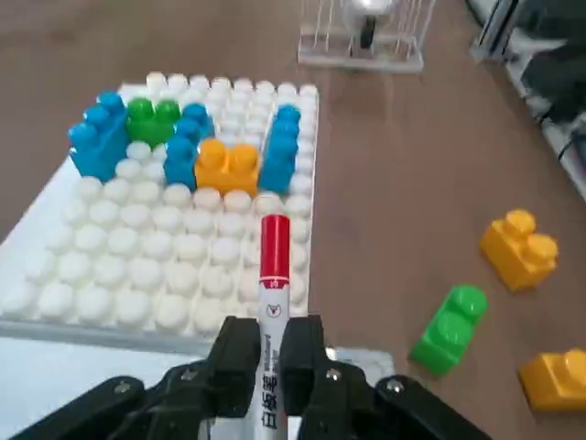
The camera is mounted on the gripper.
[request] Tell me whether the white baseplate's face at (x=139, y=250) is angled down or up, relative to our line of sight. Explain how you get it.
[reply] Normal (right, down, forward): [0.04, -0.65, -0.76]
Result: Up
